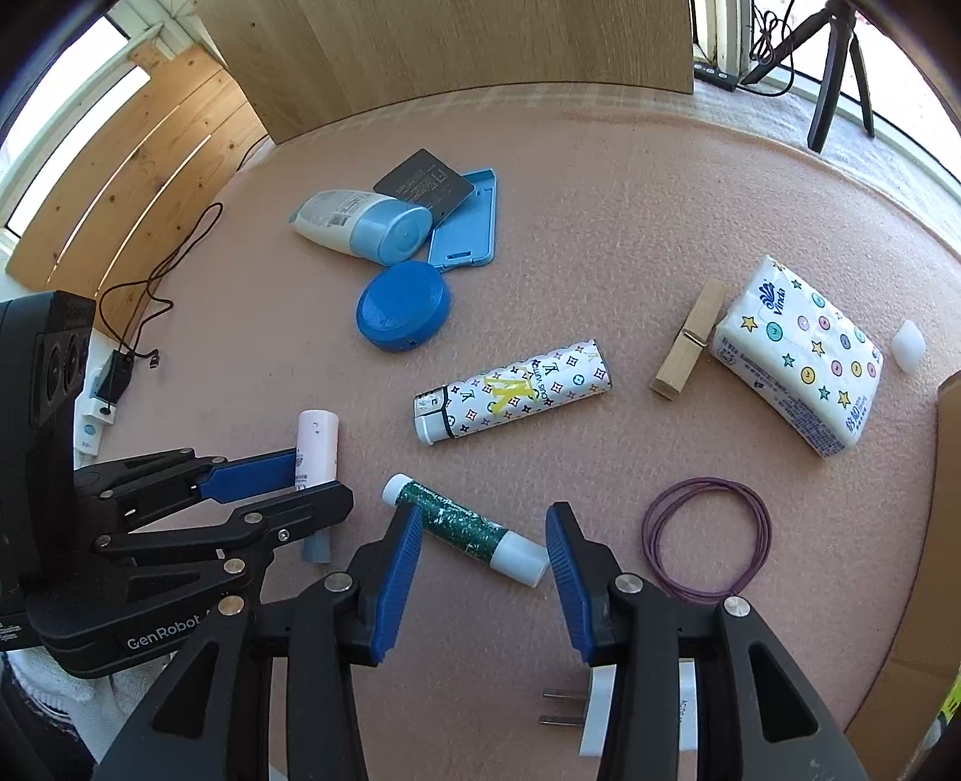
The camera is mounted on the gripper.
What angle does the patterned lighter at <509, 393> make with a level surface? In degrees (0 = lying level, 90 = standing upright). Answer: 0°
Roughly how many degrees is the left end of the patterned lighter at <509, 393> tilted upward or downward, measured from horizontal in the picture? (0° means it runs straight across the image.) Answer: down by 17°
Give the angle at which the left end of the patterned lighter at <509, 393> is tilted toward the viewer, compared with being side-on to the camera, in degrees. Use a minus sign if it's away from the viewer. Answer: -7
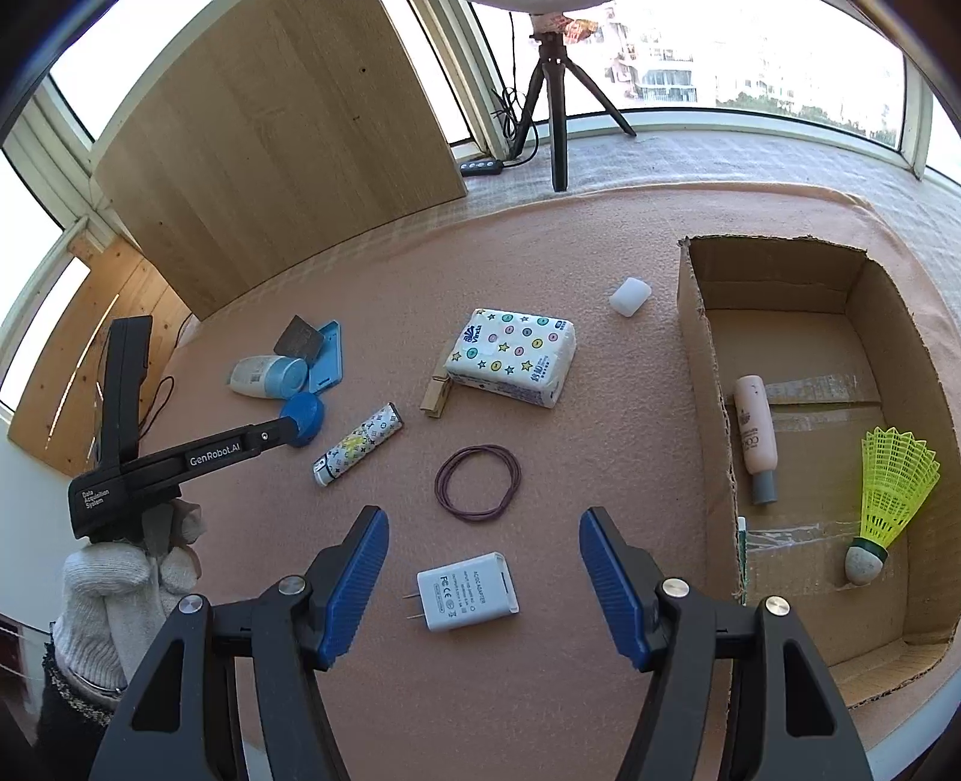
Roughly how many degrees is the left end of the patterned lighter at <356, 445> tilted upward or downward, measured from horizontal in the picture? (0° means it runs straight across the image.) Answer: down by 40°
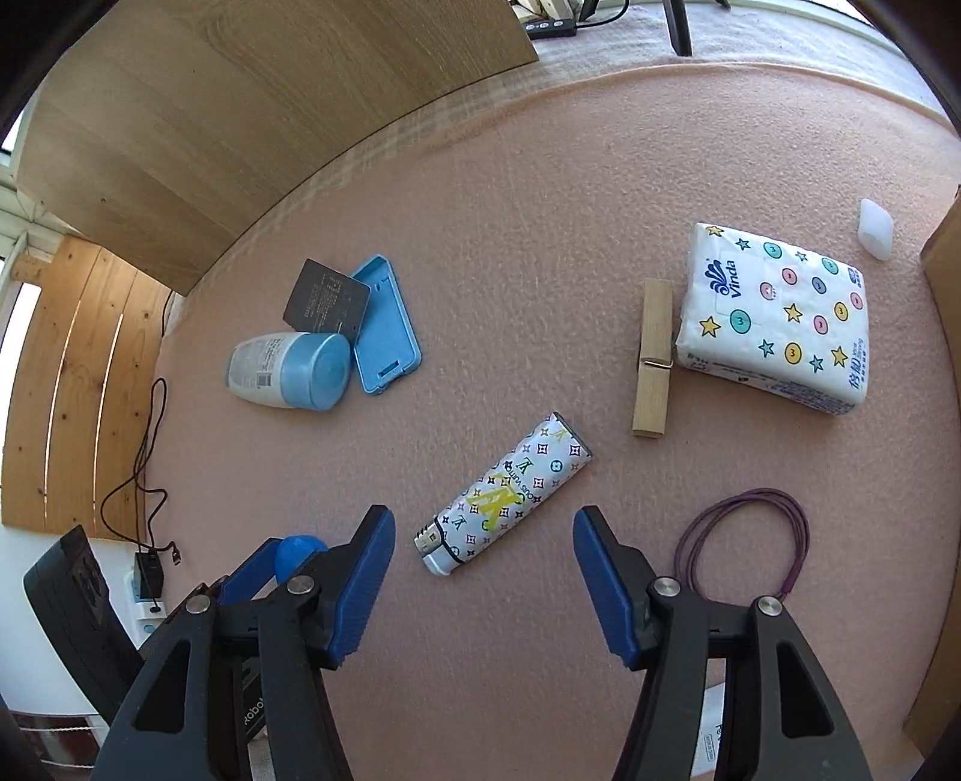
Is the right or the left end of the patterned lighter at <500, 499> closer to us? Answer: right
